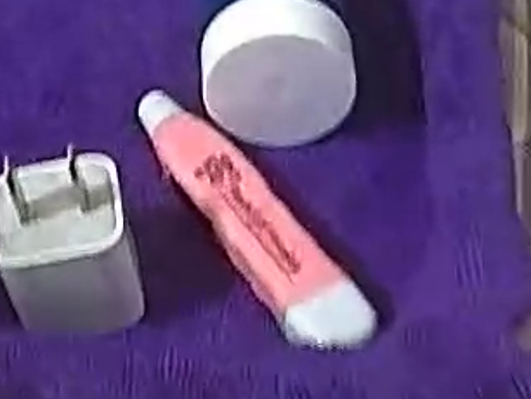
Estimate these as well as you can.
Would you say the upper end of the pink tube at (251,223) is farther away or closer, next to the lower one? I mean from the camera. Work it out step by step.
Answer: Ends: upper (149,96); lower (351,352)
Axis, lower to upper (right, down, forward): x=-0.50, y=-0.61, z=0.61
Result: farther away
